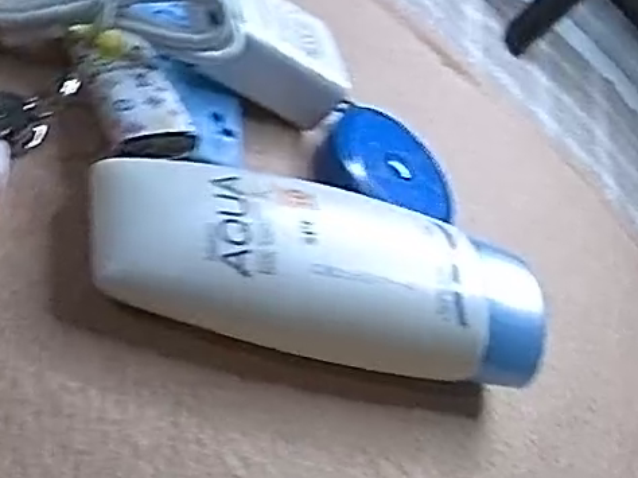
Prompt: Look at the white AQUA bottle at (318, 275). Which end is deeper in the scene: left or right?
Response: right

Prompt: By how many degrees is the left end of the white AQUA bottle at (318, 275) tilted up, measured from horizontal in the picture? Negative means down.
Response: 15

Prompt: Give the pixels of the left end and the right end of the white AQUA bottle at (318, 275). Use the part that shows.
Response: (80, 215) and (547, 345)

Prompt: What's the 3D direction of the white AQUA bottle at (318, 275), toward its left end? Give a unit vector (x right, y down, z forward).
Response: x=-0.86, y=-0.22, z=-0.46

